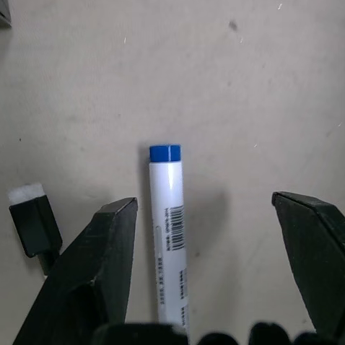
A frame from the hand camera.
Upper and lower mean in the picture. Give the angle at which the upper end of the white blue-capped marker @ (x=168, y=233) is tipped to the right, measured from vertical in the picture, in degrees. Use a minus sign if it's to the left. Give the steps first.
Ends: upper (x=162, y=144); lower (x=175, y=332)
Result: -4

